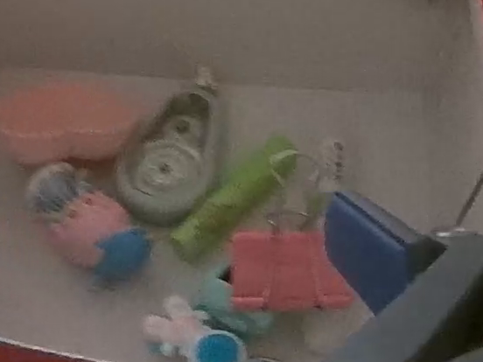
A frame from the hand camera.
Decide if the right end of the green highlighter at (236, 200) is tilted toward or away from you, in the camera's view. away from me
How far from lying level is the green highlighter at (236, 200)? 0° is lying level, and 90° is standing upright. 0°
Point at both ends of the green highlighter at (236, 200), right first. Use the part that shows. (292, 145) and (179, 254)
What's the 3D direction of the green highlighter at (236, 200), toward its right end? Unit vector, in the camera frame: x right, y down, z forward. [0.65, -0.63, 0.44]
